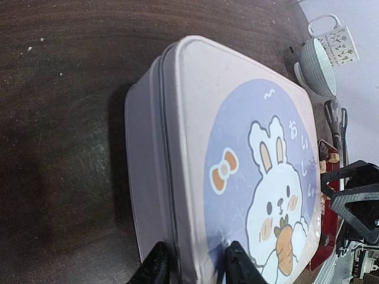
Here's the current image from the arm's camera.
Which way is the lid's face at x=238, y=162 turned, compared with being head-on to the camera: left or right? Right
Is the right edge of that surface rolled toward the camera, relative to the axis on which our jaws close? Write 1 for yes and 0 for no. 0
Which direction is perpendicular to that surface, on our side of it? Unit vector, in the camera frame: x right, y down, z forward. x=0.61, y=-0.13, z=-0.78
